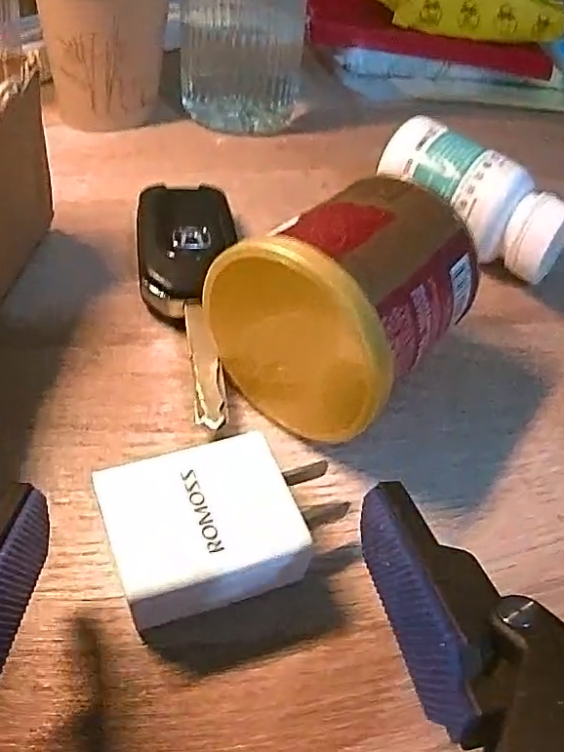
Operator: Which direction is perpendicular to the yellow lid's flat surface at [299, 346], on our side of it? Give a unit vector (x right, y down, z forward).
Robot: x=-0.64, y=0.50, z=-0.59
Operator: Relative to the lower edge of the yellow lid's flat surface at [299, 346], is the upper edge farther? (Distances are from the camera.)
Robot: no
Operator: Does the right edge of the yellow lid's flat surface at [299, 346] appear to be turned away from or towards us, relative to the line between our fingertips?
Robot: towards
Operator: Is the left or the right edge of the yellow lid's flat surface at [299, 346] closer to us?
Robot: right
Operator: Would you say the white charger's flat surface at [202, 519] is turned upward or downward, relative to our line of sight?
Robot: up
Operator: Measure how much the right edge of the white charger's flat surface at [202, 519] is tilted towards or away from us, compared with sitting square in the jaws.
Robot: away by 2°
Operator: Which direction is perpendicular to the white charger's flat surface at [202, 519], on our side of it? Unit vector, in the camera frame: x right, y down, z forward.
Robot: x=0.13, y=-0.65, z=-0.75
